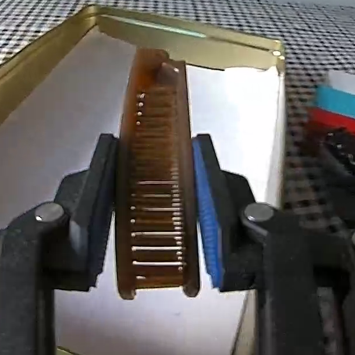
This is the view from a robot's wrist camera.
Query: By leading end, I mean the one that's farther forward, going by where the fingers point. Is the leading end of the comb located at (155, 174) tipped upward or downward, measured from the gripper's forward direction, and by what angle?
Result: 29° upward.
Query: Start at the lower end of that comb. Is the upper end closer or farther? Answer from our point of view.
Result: Farther.
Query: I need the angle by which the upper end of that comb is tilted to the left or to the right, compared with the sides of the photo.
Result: 1° to the right.
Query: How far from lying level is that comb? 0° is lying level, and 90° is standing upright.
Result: 15°.
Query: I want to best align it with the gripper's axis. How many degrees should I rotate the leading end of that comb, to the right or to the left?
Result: Turn it 2° to the left.
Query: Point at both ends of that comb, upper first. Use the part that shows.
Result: (157, 48) and (152, 300)
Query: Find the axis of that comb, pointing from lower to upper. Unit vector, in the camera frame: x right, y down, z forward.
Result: [-0.02, -0.90, 0.44]
